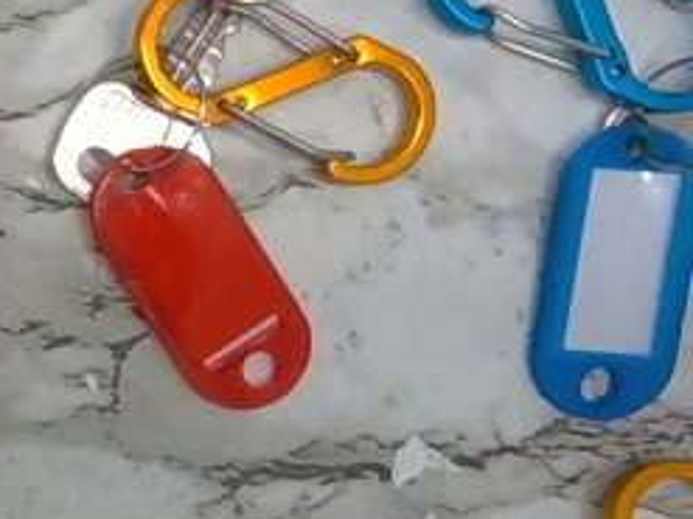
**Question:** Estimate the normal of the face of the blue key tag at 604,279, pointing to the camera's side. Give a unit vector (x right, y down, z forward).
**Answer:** x=0.37, y=0.08, z=-0.92

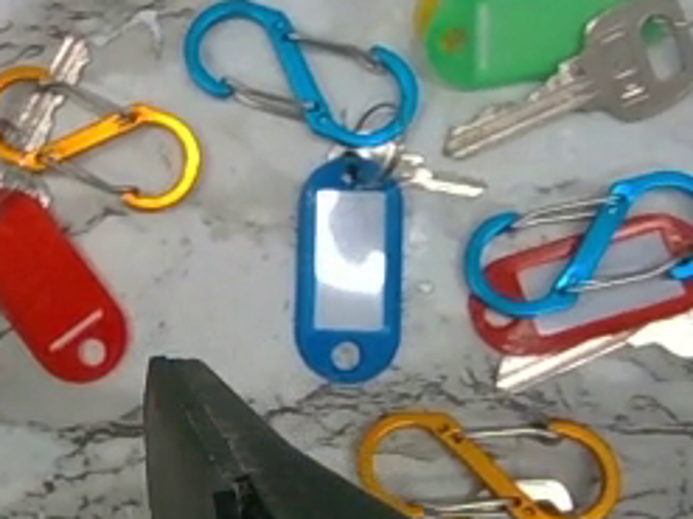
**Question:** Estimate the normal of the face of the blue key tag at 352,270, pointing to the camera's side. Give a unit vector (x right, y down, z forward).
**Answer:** x=0.05, y=-0.02, z=-1.00

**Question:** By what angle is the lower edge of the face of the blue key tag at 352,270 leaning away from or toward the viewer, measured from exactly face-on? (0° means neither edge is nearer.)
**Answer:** 0°

